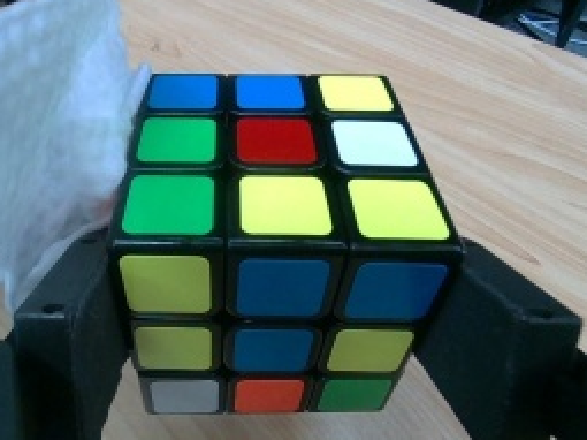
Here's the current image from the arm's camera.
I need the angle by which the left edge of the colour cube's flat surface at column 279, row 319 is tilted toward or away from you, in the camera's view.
9° toward
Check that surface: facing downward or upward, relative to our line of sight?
Down
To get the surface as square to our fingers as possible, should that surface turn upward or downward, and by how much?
Turn it 24° up
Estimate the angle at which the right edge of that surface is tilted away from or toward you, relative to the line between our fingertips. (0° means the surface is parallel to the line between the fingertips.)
1° away
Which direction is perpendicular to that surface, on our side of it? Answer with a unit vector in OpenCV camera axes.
(0.12, 0.64, -0.76)
